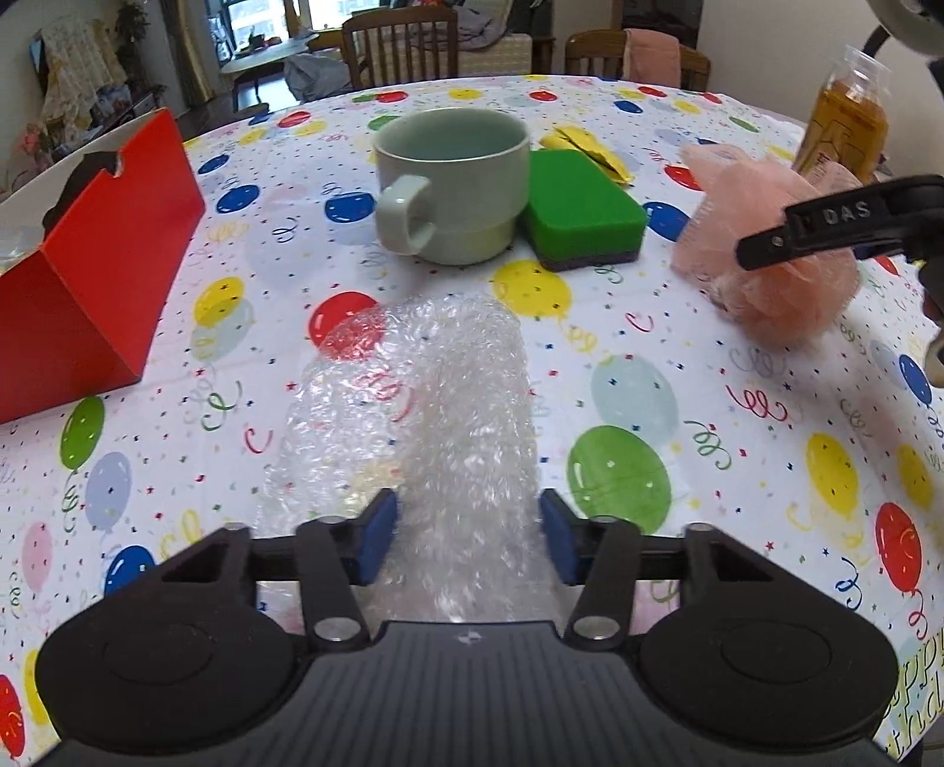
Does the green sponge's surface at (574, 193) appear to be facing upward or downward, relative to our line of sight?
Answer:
Upward
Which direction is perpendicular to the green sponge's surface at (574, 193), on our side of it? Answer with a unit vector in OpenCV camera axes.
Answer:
(-0.02, -0.58, -0.81)
